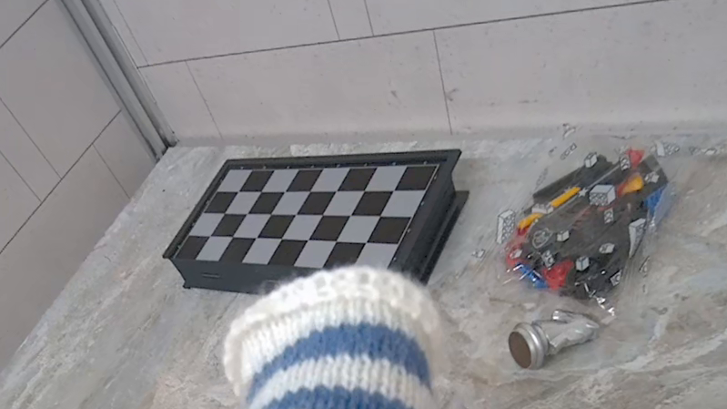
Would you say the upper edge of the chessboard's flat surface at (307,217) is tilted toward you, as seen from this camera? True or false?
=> False.
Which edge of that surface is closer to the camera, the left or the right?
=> The right edge.
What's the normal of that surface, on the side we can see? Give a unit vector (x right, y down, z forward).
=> x=-0.32, y=-0.76, z=-0.56
